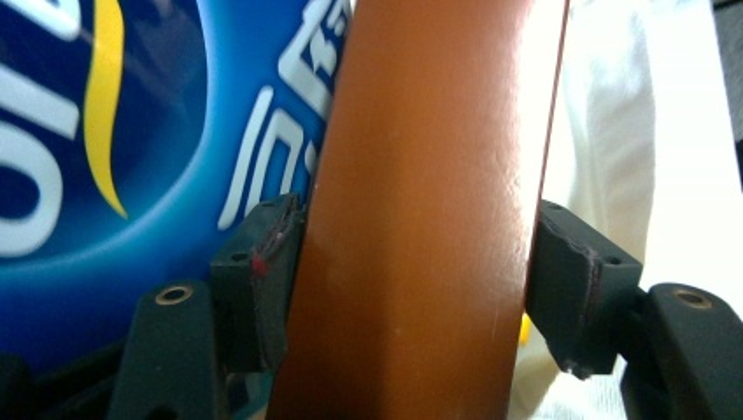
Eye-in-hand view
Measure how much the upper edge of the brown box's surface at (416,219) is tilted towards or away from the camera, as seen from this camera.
7 degrees away from the camera.
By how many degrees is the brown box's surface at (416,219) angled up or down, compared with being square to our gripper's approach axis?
26 degrees up.
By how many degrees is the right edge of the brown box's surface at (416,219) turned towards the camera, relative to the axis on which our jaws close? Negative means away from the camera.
7
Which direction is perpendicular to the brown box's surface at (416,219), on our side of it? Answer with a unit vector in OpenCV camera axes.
[-0.12, -0.15, -0.98]
